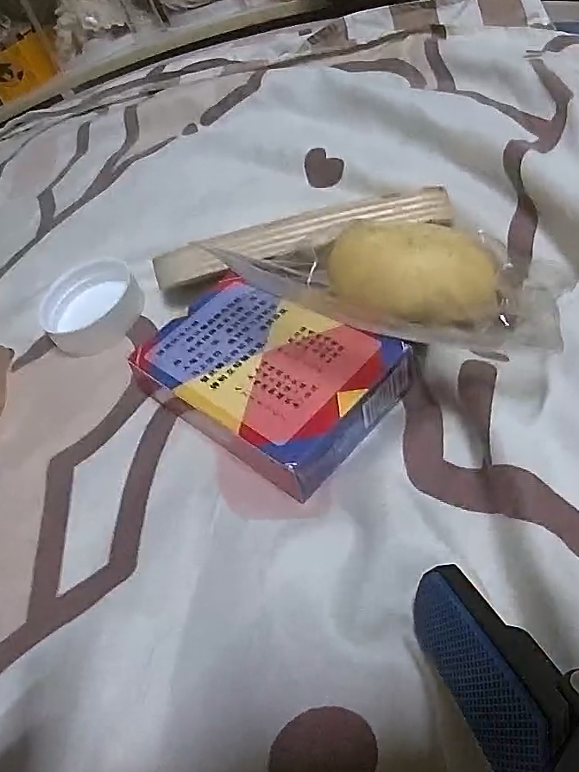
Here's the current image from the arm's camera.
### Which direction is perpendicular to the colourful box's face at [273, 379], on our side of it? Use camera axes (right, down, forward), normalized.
[-0.20, -0.65, -0.73]

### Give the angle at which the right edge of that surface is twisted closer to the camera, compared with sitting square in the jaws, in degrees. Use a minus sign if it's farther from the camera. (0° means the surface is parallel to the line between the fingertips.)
19

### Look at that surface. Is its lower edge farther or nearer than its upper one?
nearer

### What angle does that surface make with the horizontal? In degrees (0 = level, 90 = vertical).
6 deg

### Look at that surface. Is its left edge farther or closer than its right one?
farther

